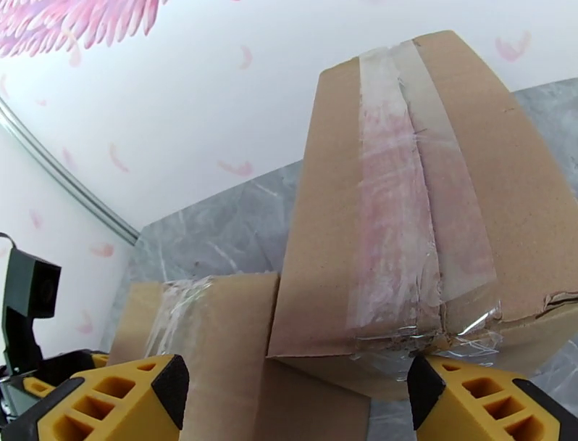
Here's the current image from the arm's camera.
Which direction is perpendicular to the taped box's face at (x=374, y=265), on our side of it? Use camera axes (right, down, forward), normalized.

x=-0.54, y=-0.56, z=-0.62

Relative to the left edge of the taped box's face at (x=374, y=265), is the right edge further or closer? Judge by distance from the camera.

Closer

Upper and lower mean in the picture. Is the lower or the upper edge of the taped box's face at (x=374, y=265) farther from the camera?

Upper

